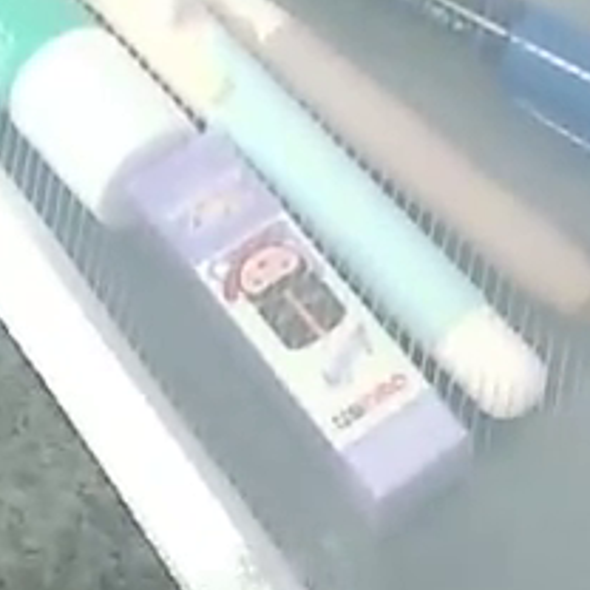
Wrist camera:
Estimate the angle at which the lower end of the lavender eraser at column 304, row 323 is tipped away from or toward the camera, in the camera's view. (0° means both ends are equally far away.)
Toward by 21°
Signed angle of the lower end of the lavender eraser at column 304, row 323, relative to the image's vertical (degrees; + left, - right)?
-39
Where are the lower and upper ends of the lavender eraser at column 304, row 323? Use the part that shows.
column 436, row 487 and column 164, row 149
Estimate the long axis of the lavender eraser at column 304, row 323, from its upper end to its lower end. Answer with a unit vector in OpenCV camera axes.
x=0.59, y=0.72, z=-0.37
